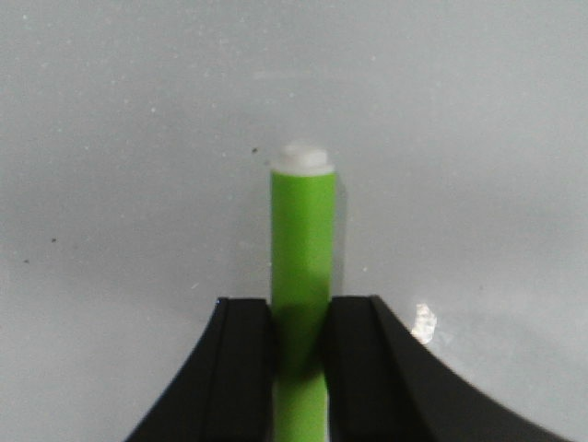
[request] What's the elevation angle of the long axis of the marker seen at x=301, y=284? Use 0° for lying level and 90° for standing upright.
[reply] 5°
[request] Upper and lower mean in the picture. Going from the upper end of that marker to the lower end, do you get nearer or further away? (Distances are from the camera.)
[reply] Further away
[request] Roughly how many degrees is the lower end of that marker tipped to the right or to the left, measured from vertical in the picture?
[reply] Left by 1°
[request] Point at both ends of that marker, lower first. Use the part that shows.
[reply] x=299, y=441 and x=302, y=144
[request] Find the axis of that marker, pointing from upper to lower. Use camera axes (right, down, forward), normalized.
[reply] (0.00, 0.94, 0.35)
